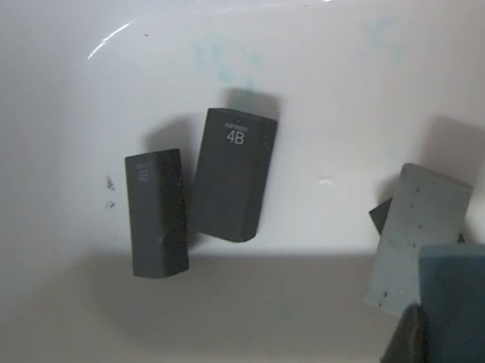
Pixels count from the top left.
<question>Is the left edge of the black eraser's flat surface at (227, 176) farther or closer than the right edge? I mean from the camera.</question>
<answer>farther</answer>
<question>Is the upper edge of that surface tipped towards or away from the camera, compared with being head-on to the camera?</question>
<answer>towards the camera</answer>
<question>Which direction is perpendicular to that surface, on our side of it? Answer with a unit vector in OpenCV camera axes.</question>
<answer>[-0.56, 0.17, -0.81]</answer>
